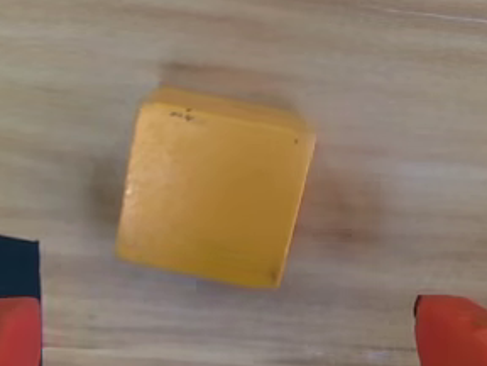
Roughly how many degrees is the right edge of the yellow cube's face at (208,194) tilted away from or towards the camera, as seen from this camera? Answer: Towards by 4 deg
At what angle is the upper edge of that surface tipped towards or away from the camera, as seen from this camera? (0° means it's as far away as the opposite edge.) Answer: Towards by 12 deg
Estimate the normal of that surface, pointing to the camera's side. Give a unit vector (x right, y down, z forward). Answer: (-0.03, 0.19, -0.98)
